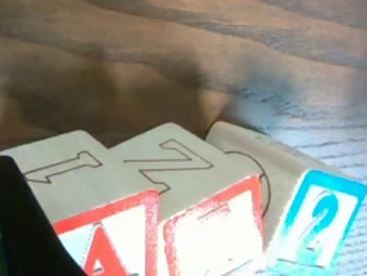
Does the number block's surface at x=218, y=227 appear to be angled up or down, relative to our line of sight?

down

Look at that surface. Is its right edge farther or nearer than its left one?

farther

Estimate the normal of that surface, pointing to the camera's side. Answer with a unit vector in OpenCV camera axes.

(0.68, 0.35, -0.64)

